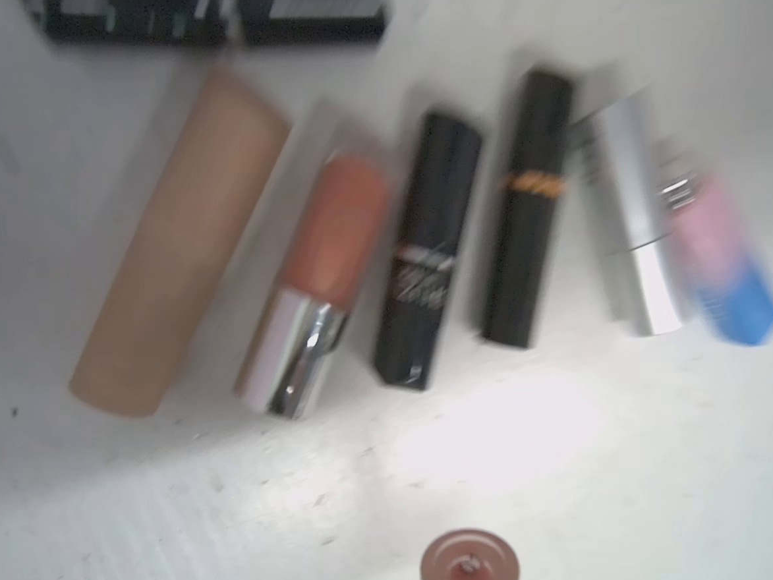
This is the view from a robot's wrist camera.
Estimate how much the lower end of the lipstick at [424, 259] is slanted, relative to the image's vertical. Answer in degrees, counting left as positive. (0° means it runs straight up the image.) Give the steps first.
Ends: lower [399, 386]; upper [453, 116]
Result: 11
